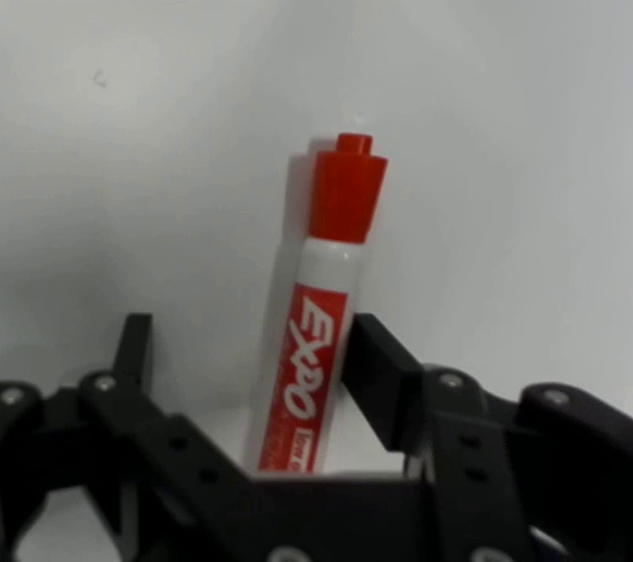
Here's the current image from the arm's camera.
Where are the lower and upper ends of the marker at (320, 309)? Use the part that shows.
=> (284, 481) and (357, 134)
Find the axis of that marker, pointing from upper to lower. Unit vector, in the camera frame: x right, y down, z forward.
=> [-0.19, 0.97, 0.16]
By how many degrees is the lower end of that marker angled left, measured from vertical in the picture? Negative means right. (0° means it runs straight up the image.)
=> 12
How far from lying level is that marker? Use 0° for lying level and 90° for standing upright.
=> 1 degree
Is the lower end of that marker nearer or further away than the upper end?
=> Further away
